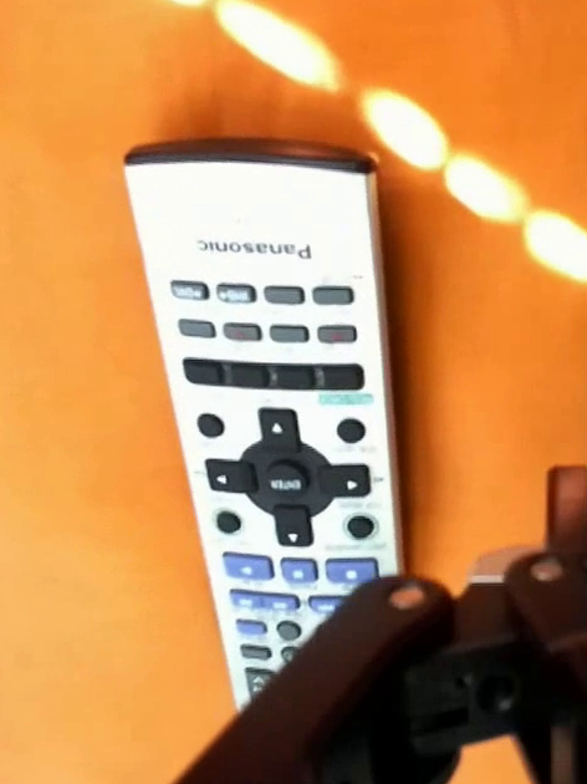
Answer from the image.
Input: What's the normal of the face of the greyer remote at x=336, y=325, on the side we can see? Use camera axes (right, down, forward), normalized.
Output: [-0.24, 0.47, -0.85]
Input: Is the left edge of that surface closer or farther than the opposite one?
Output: farther
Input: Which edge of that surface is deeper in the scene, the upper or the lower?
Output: the lower edge
